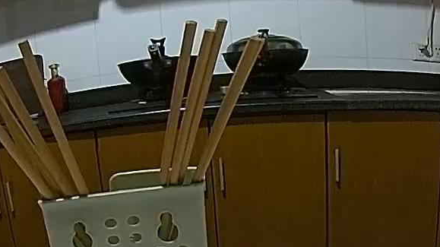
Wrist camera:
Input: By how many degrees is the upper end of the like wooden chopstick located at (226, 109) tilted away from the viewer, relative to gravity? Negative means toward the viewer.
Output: -24
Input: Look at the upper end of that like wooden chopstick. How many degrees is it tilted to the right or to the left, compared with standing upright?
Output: 25 deg right.
